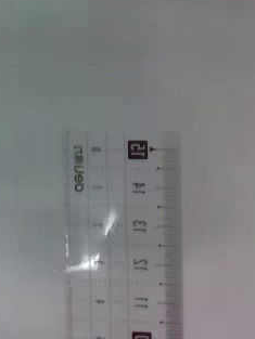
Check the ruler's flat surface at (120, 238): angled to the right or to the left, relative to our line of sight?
Right
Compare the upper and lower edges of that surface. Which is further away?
Upper
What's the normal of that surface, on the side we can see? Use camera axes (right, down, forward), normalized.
[0.27, -0.28, -0.92]
